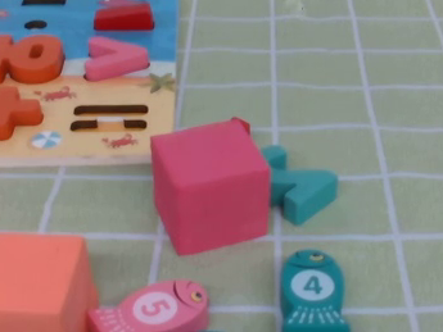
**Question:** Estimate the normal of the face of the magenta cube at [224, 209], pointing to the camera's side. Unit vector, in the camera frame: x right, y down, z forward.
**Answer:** x=0.32, y=0.62, z=-0.72

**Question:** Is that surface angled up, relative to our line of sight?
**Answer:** No

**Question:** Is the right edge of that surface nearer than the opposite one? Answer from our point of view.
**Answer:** No

